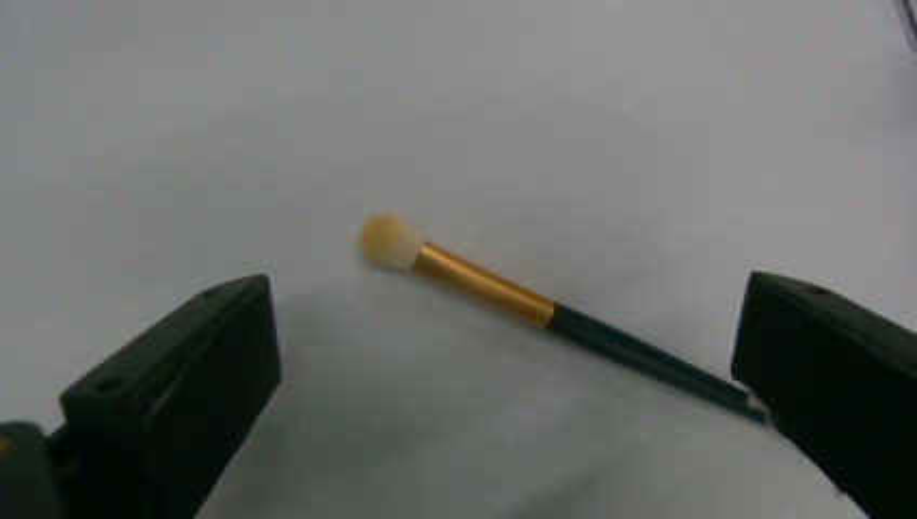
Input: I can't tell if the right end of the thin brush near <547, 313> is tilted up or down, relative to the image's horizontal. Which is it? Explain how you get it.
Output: Ends: right <767, 415>; left <363, 228>
Result: Down.
